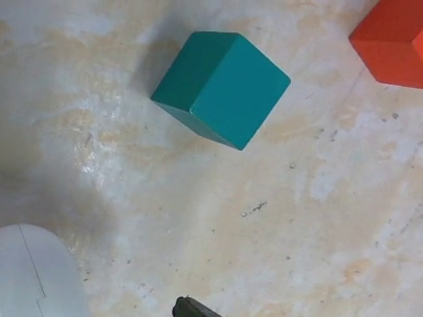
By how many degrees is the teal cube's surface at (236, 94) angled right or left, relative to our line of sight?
34 deg right
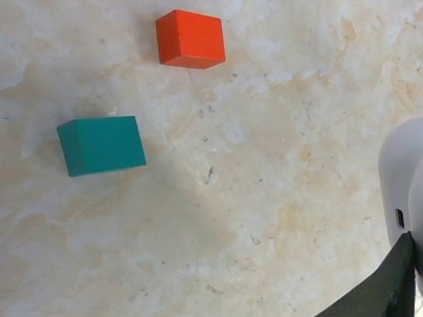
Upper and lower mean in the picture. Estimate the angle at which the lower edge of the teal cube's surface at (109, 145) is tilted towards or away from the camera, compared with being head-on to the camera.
7 deg towards the camera
